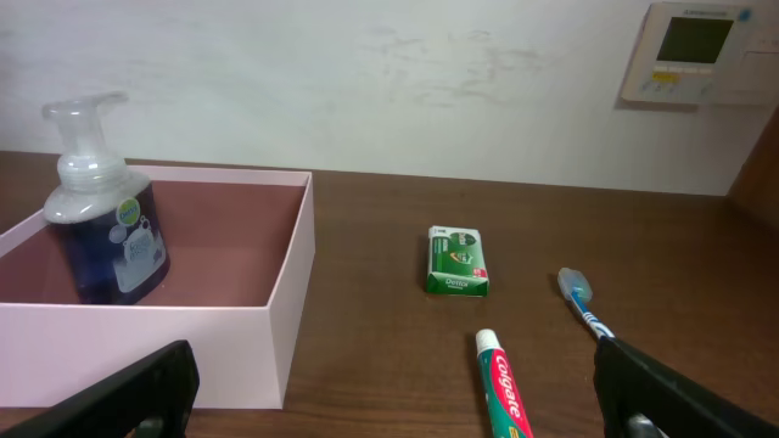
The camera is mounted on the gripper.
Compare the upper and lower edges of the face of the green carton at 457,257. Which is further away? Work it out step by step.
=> Normal (right, down, forward): (0.04, -0.85, -0.53)
Result: Upper
